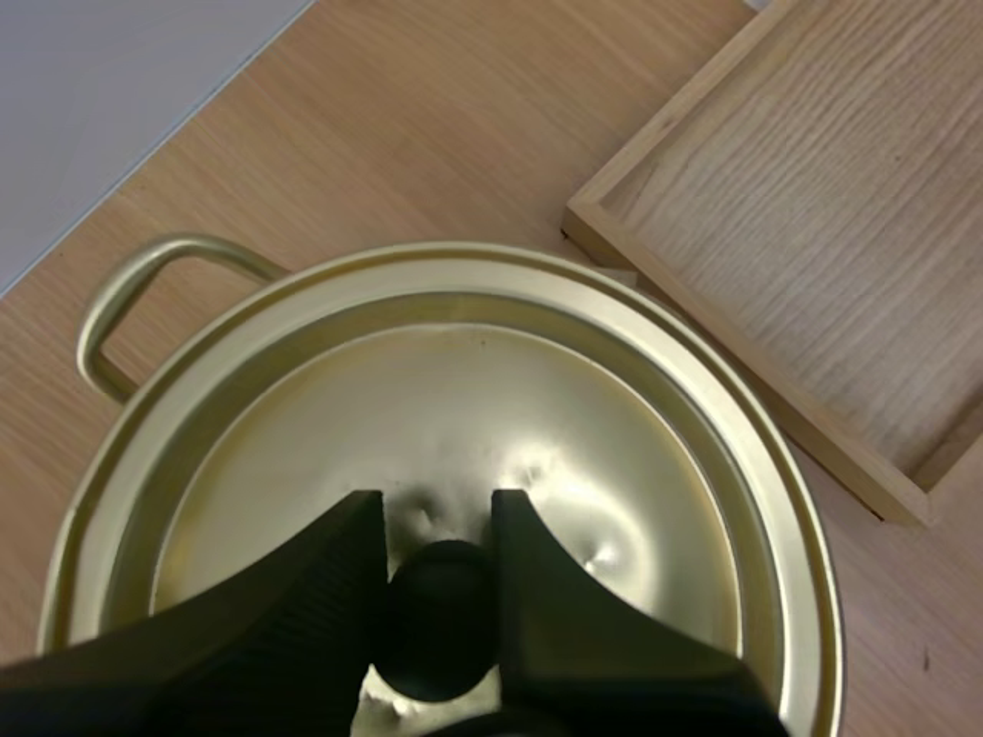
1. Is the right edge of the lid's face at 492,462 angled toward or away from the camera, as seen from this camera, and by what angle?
toward the camera by 1 degree
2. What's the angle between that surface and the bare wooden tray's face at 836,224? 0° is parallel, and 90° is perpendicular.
2 degrees
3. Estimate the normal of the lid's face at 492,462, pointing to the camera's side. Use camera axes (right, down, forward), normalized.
x=-0.02, y=-0.15, z=-0.99
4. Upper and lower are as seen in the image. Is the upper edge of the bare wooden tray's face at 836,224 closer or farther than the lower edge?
farther
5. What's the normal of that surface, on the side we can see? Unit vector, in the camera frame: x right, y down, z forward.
x=-0.06, y=-0.13, z=-0.99
